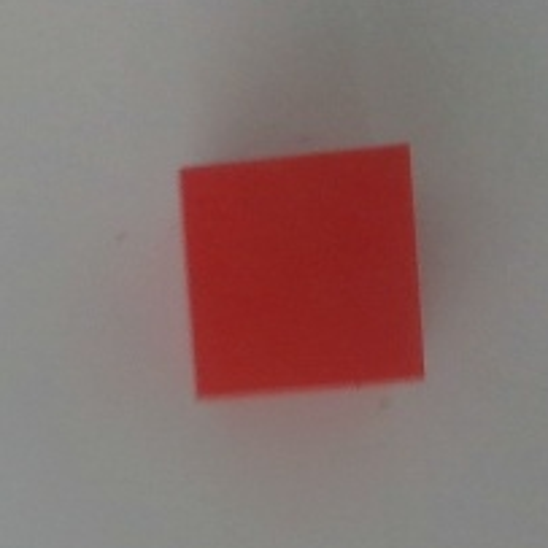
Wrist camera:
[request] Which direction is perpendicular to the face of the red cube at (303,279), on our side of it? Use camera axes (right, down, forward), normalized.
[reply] (0.02, 0.07, -1.00)
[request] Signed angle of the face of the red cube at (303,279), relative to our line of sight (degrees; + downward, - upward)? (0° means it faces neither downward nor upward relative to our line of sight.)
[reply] 4
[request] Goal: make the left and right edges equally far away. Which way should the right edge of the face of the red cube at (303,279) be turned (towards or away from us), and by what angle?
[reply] turn it towards us by 2°
